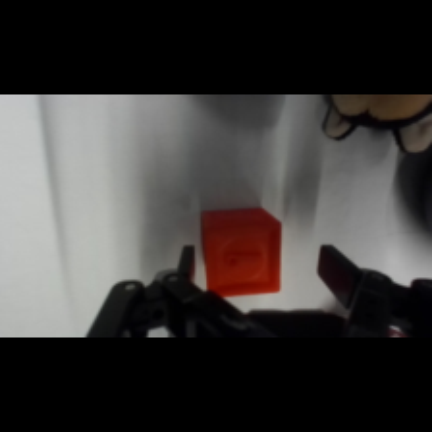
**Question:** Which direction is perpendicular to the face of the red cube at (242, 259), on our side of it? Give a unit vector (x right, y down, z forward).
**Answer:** [0.06, 0.24, -0.97]

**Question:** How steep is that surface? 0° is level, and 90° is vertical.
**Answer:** 1 deg

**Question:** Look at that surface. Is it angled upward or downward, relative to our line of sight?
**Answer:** downward

